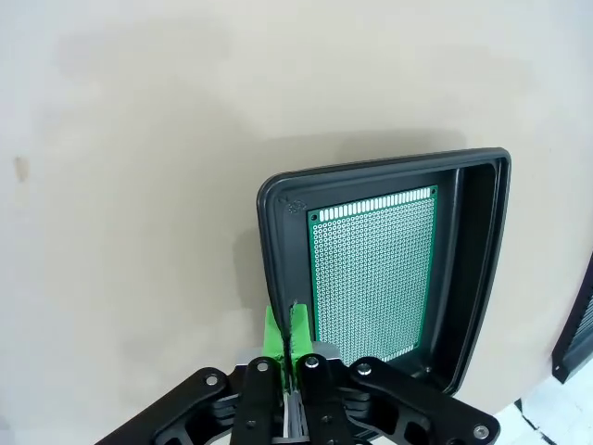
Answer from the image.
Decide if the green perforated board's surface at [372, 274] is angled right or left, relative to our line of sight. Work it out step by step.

Normal (right, down, forward): [0.32, 0.33, -0.89]
Result: right

